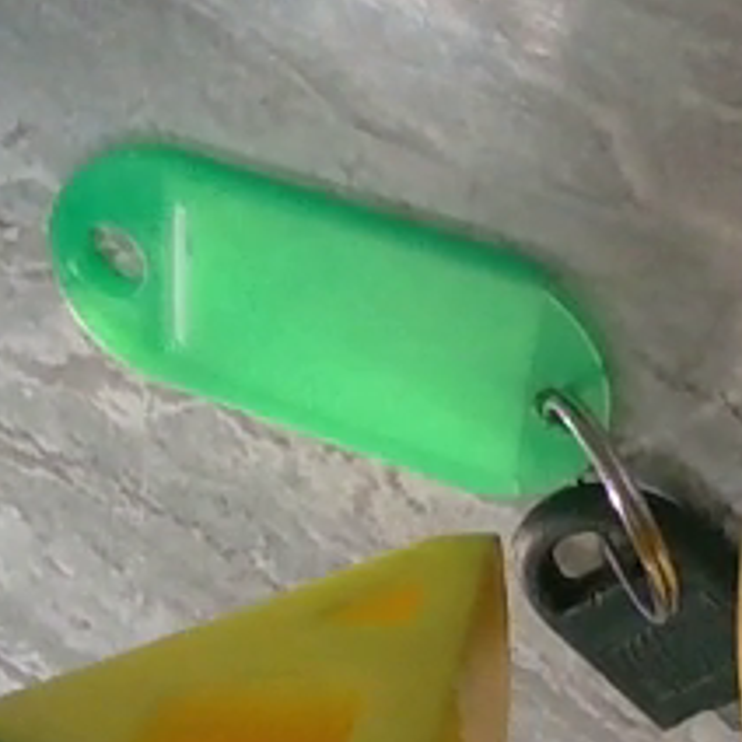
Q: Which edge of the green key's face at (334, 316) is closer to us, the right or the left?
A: Right
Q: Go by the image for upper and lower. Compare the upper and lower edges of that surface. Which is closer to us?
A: Upper
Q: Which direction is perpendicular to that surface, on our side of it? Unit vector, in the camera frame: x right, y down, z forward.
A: [-0.44, 0.54, -0.71]
